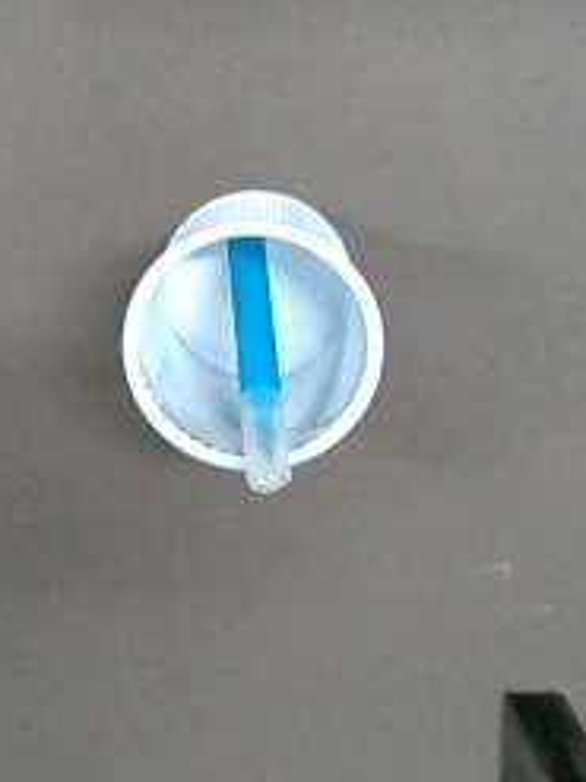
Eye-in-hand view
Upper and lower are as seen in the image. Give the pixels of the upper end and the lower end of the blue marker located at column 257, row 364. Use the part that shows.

column 245, row 237 and column 269, row 492

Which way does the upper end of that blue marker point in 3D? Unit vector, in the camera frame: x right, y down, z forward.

x=-0.09, y=-0.84, z=0.54

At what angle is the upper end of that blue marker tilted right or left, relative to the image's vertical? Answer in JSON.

{"direction": "left", "degrees": 5}

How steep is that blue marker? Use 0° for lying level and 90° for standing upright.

47°.

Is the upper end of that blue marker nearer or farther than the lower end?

Farther.

